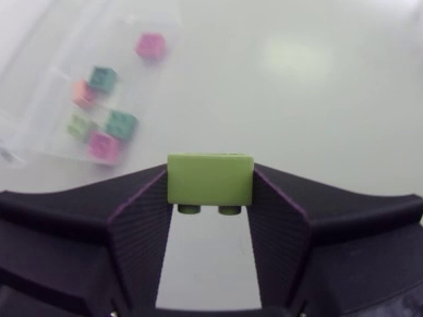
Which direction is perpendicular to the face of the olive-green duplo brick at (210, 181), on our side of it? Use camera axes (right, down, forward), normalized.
(-0.03, 0.16, -0.99)
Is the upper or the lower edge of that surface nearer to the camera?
The upper edge
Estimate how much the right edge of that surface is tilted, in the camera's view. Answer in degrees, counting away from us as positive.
-2
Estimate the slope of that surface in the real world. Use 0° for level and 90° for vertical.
21°
